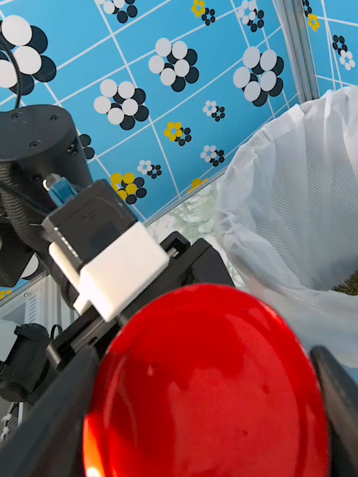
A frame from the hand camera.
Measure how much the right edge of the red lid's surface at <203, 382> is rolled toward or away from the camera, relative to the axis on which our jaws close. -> Toward by 5°
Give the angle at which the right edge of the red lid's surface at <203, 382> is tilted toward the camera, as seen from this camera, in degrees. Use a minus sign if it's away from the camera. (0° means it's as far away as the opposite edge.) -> 4
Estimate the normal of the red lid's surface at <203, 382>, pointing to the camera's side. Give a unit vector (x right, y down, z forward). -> (-0.13, -0.23, -0.97)
